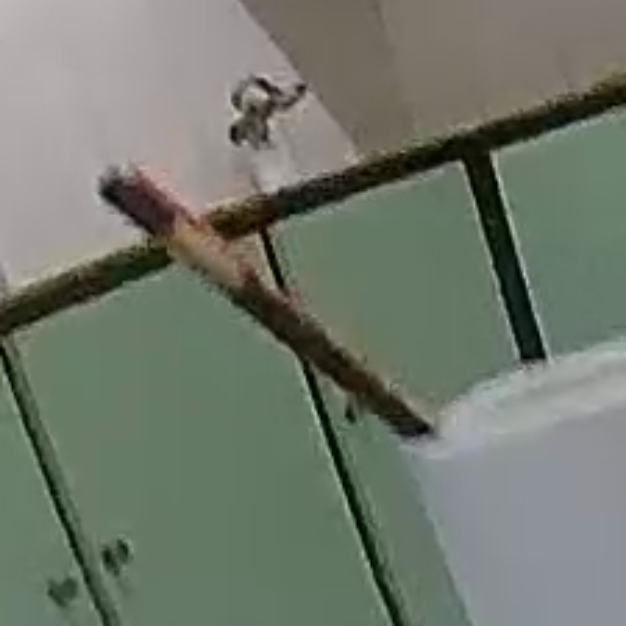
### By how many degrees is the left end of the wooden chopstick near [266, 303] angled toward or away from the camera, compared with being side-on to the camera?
1 degree toward.

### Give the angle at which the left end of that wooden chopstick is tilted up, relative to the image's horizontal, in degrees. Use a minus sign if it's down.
40

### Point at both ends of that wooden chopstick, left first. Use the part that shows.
[106, 171] and [427, 438]

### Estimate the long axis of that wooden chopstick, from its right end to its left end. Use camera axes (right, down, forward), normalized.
(-0.76, -0.65, -0.04)

